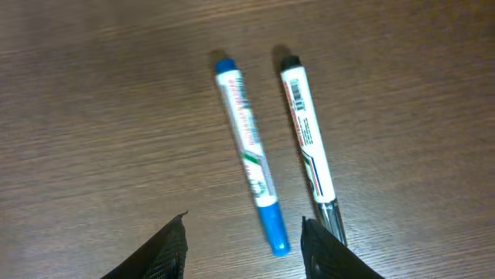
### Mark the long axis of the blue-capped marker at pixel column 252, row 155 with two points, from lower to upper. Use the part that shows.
column 281, row 256 and column 224, row 59

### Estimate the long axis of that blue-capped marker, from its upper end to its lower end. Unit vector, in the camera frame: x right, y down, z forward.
(0.28, 0.95, 0.13)

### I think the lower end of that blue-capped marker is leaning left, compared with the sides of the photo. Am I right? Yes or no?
no

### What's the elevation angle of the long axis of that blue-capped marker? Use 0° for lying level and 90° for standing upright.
2°

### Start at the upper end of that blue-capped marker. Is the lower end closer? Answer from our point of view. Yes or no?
no

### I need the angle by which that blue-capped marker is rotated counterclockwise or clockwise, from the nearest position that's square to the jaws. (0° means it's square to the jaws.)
counterclockwise by 17°

